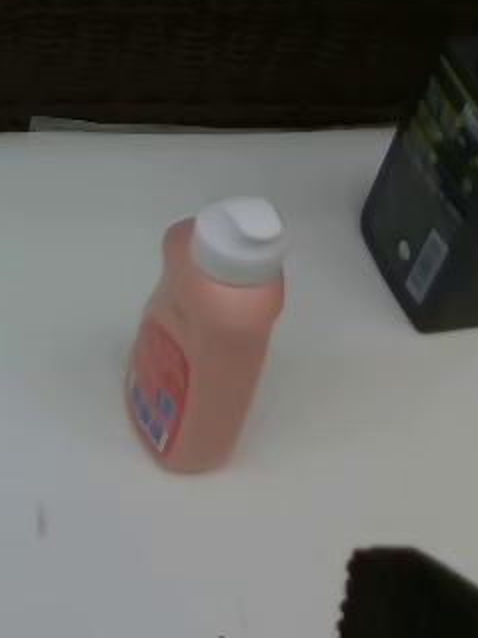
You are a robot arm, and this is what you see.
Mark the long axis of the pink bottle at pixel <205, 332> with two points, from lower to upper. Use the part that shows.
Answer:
<172, 470> and <238, 194>
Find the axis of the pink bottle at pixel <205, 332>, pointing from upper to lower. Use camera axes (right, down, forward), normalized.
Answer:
x=-0.18, y=0.73, z=0.66
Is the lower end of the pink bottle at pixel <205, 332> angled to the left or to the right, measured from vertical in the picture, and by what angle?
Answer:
13 deg to the left
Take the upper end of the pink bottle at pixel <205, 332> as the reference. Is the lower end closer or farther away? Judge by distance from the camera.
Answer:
Farther away
